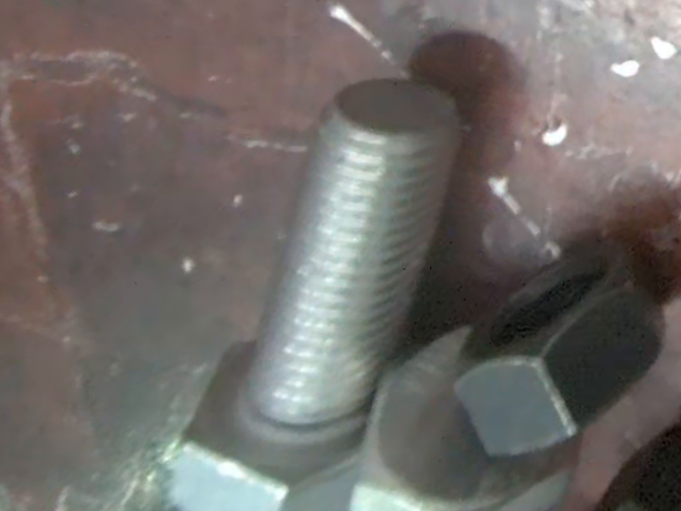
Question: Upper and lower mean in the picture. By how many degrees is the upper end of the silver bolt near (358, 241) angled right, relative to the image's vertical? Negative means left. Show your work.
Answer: Ends: upper (409, 81); lower (299, 426)
Result: 18

